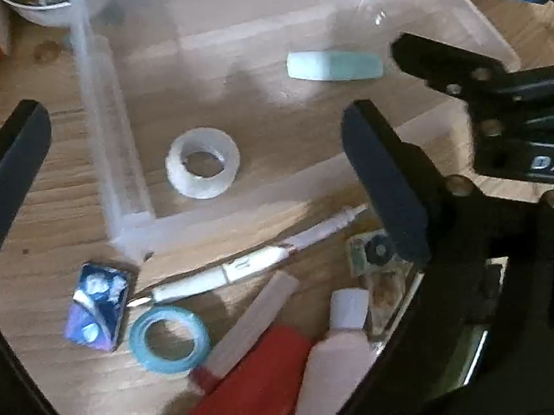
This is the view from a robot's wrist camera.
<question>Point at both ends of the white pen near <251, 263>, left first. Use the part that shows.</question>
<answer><126, 303> and <368, 205></answer>
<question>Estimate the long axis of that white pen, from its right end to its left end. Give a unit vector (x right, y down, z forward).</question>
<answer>x=-0.87, y=0.38, z=-0.31</answer>
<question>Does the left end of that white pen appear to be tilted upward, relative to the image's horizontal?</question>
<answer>no</answer>
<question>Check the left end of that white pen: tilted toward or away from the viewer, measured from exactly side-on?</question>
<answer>toward</answer>
